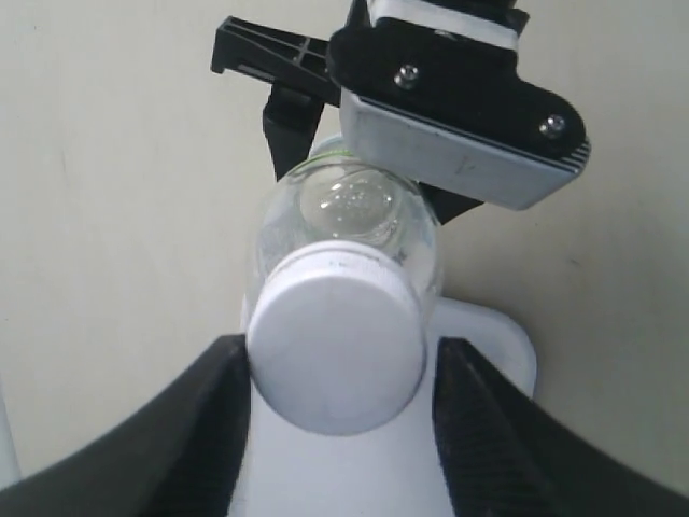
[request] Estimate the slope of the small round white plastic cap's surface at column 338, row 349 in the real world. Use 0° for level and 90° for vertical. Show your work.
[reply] Normal (right, down, forward): x=-0.11, y=0.23, z=-0.97
Up: x=-0.37, y=0.13, z=-0.92
Result: 16 deg.
